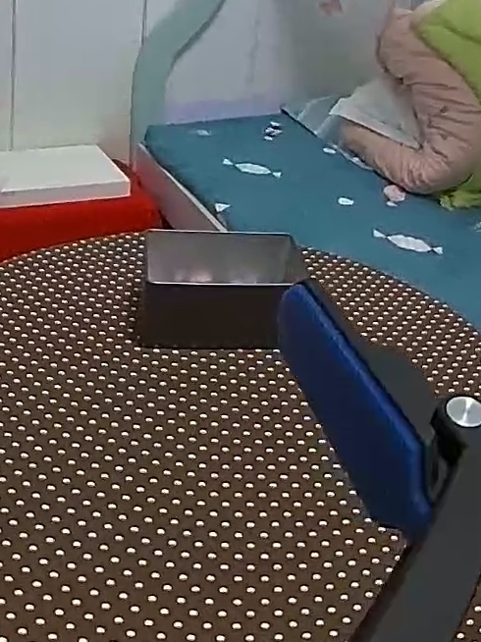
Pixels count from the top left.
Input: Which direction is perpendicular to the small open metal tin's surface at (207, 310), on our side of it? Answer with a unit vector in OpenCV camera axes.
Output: x=0.15, y=0.59, z=-0.79
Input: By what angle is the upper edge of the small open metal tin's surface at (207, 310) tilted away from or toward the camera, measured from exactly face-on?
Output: toward the camera by 36 degrees
